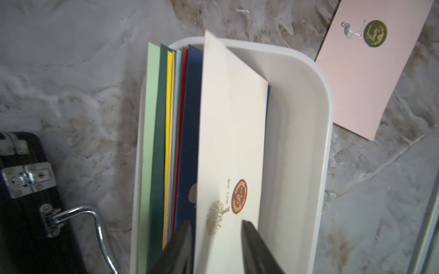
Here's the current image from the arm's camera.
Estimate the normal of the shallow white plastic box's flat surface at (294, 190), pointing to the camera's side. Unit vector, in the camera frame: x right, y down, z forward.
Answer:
x=-0.92, y=-0.06, z=-0.38
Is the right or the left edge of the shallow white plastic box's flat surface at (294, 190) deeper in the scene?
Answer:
the left edge
